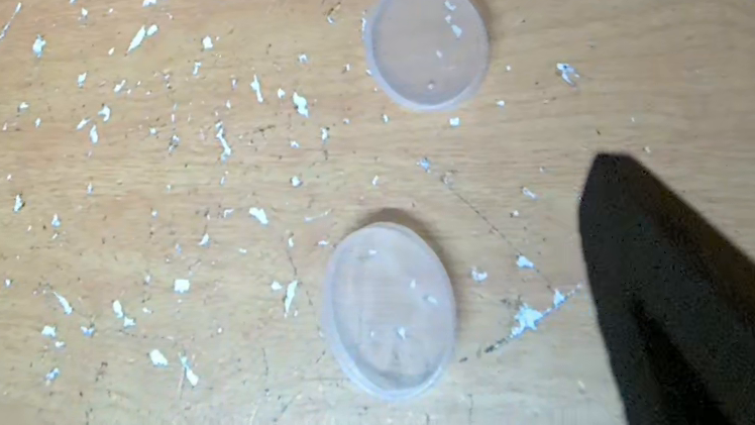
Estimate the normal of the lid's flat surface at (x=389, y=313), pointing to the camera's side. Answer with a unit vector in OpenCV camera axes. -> [-0.29, 0.05, -0.96]
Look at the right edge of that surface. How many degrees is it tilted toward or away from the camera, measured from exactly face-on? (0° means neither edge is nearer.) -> toward by 17 degrees
